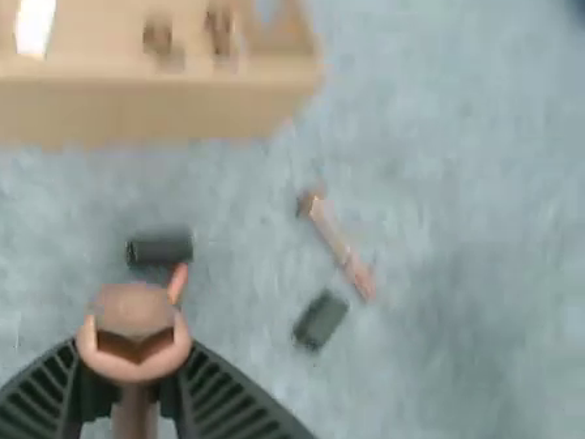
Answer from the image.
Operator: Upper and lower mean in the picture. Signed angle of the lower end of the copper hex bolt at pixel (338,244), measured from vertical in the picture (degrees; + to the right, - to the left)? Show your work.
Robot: Ends: lower (374,297); upper (303,193)
Result: 35
